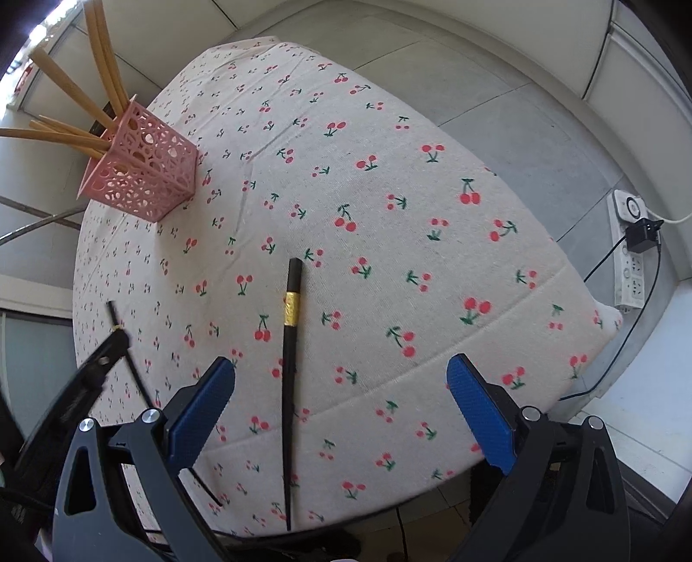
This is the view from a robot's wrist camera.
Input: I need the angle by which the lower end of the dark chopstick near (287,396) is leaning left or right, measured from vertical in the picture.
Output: Left by 1 degree.
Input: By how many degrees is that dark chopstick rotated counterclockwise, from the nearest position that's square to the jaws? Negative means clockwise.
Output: -3
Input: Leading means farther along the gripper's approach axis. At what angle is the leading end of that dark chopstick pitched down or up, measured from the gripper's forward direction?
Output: Up by 67 degrees.
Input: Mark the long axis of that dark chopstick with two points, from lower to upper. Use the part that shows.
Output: (289,531) and (296,258)
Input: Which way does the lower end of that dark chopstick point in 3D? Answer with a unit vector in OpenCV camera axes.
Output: x=-0.06, y=0.99, z=-0.15
